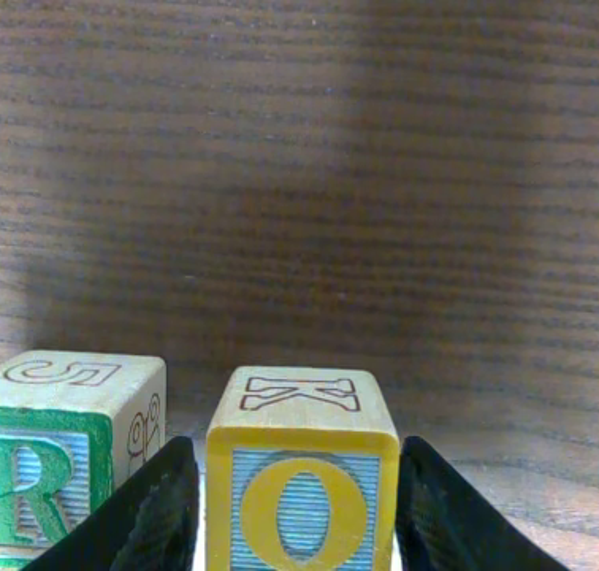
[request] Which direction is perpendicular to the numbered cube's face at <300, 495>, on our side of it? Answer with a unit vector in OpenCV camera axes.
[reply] x=0.02, y=0.10, z=-0.99
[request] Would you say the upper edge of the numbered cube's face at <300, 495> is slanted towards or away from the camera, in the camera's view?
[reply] Towards the camera
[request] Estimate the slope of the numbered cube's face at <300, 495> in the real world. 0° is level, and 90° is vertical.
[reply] 3°
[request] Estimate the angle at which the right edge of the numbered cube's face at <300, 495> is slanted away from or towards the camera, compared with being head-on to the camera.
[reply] 1° away from the camera
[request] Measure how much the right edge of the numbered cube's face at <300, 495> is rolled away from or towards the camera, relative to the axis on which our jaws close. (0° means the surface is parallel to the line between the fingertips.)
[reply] 0°
